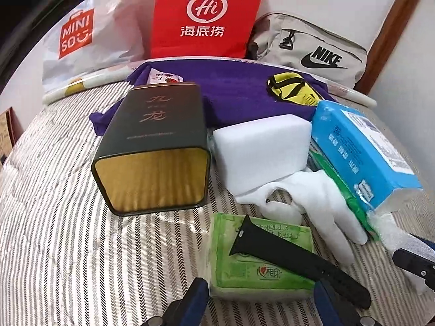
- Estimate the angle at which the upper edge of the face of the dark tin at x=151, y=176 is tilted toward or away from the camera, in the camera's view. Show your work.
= Normal (right, down, forward): x=0.14, y=0.67, z=-0.73
Result: 45° toward the camera
